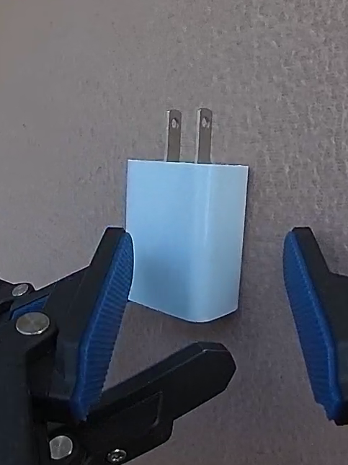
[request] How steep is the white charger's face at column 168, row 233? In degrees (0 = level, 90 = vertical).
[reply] 2°
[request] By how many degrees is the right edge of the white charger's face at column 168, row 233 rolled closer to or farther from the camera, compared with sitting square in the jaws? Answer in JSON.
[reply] {"direction": "closer", "degrees": 40}
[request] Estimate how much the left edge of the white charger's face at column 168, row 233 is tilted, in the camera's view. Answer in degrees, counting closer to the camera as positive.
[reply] -45
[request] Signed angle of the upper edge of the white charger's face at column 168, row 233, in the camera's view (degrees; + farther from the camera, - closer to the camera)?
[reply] -6
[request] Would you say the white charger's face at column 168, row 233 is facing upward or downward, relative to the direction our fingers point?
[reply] Up
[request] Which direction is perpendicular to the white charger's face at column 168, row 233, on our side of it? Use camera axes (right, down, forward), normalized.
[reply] [-0.69, 0.08, -0.72]
